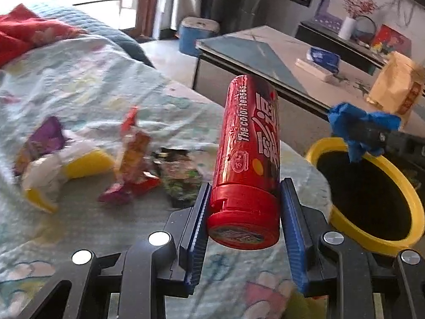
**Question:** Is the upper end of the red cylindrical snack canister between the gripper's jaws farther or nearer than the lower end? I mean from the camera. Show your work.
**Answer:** Ends: upper x=252, y=75; lower x=244, y=250
Axis, lower to upper (right, down, forward): (0.12, -0.82, 0.56)
Result: Farther.

